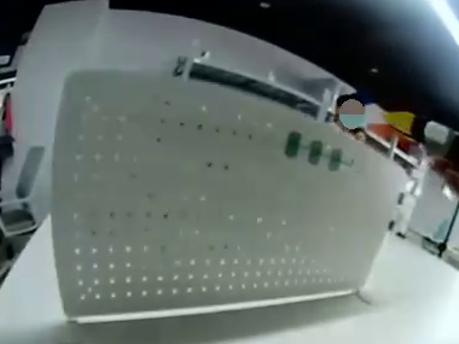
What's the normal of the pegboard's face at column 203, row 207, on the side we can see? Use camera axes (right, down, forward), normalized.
(0.38, 0.16, -0.91)

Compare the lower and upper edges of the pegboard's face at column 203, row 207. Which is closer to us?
The upper edge.

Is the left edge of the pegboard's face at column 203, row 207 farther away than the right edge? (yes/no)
No.

